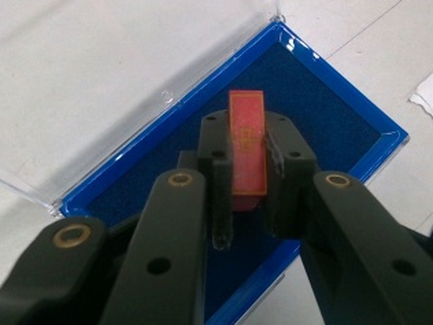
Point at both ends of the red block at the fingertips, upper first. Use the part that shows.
245,90 and 250,210

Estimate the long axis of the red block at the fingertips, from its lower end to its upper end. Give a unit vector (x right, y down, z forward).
(-0.02, -0.98, 0.20)

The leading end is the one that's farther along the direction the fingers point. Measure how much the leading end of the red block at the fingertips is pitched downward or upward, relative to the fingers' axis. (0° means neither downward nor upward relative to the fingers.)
Up by 61 degrees

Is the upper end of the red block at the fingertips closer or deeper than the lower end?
Deeper

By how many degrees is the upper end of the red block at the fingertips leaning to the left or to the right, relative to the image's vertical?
Left by 2 degrees

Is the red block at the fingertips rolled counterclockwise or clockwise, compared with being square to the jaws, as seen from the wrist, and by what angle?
CCW by 2 degrees

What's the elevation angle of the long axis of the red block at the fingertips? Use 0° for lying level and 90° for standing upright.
2 degrees

